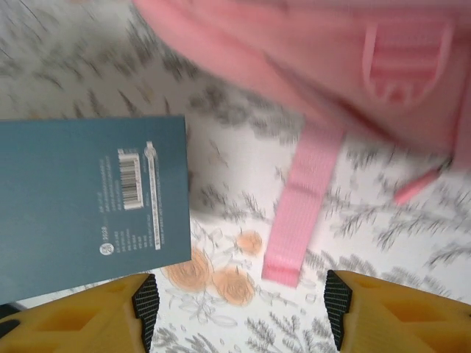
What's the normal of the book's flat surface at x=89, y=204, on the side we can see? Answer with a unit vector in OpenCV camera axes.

x=0.43, y=0.27, z=-0.86

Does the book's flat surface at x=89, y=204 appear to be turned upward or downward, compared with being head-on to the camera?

Downward

